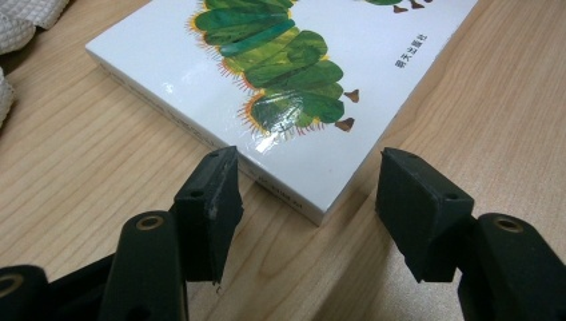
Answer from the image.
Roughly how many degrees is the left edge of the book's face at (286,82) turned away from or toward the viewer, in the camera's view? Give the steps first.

Normal (right, down, forward): x=0.01, y=-0.46, z=-0.89
Result: 1 degree toward.

